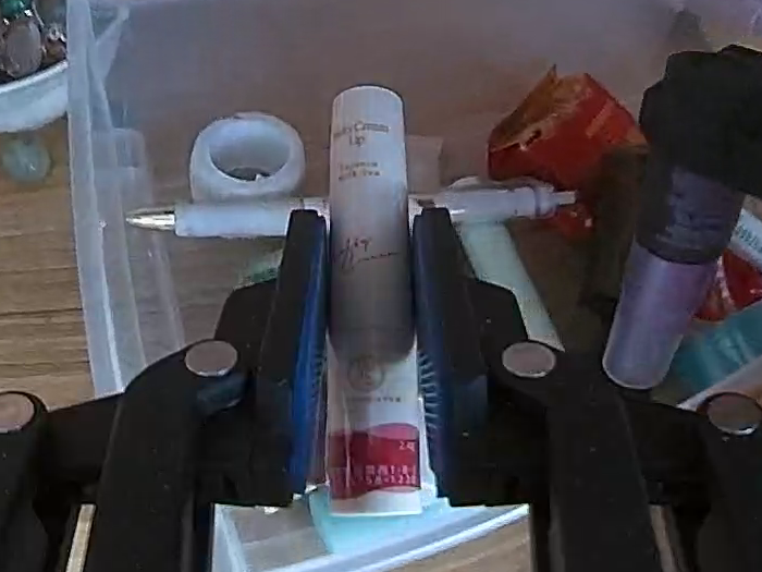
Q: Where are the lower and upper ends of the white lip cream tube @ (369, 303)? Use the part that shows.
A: (372, 517) and (366, 85)
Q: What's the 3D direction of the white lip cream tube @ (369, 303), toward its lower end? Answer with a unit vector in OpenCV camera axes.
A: [0.02, 0.96, -0.28]
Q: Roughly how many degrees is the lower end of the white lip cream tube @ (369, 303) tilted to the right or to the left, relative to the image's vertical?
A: 1 degree right
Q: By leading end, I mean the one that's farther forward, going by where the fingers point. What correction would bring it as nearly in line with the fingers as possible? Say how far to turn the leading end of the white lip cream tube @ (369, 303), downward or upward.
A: turn it 39 degrees down
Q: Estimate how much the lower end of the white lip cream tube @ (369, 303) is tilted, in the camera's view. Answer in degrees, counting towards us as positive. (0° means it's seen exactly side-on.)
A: 17
